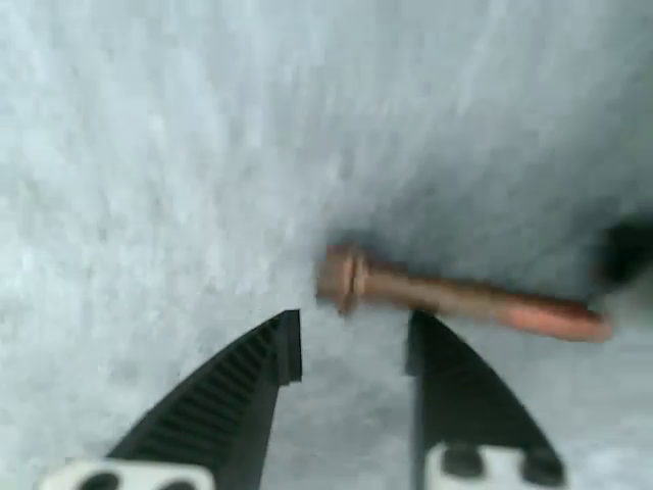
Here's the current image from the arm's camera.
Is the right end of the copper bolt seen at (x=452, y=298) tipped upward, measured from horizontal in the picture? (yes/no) no
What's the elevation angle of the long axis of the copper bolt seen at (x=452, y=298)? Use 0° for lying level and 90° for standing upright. 1°
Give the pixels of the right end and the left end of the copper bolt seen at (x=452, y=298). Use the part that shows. (x=611, y=327) and (x=319, y=273)
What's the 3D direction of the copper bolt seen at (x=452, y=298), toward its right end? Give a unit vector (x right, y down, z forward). [0.98, 0.18, -0.04]
